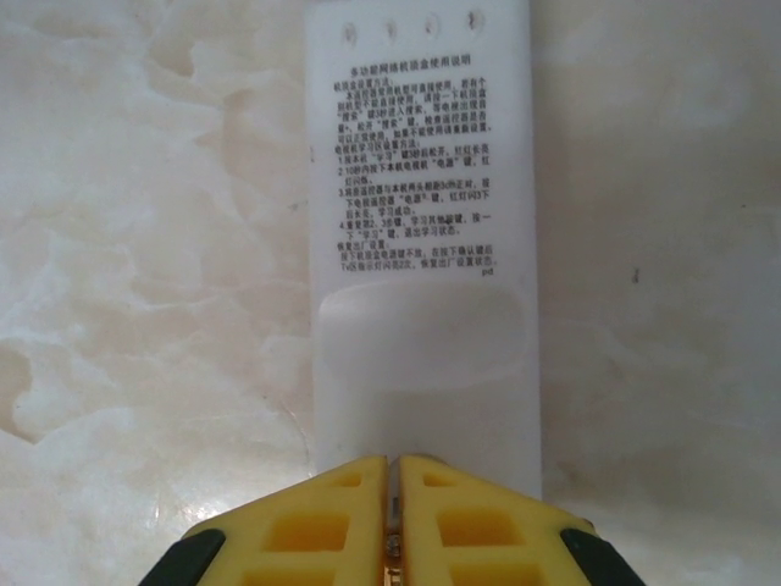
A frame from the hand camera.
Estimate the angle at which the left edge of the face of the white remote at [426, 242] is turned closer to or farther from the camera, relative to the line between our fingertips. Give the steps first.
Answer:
Normal (right, down, forward): [-0.18, -0.02, -0.98]
Line between the fingertips: [1.00, 0.00, 0.00]
Result: 10 degrees farther from the camera
